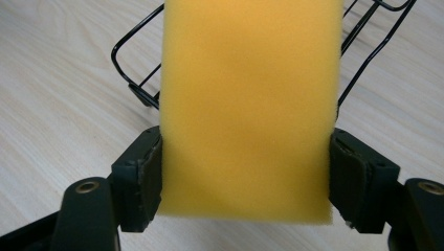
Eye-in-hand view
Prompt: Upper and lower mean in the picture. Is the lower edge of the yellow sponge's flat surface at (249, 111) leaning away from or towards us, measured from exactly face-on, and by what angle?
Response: 0°

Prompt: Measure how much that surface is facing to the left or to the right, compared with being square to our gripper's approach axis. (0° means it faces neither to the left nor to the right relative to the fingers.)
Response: left by 3°

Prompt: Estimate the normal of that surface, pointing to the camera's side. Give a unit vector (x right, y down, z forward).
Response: x=-0.05, y=0.06, z=-1.00

